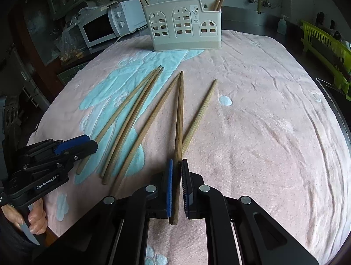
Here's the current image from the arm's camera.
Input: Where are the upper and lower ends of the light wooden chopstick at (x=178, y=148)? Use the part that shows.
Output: (x=181, y=71) and (x=173, y=225)
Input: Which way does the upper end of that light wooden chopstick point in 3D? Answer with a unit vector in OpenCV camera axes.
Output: x=0.06, y=-0.80, z=0.60
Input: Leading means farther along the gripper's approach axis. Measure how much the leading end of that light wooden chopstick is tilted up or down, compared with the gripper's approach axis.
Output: up by 37 deg
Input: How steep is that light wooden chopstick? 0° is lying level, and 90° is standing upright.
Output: 3 deg
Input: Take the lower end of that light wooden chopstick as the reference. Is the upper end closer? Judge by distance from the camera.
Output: no
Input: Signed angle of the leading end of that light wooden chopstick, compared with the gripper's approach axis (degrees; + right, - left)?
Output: 4
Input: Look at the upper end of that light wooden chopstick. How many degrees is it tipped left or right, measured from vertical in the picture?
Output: right by 3 deg
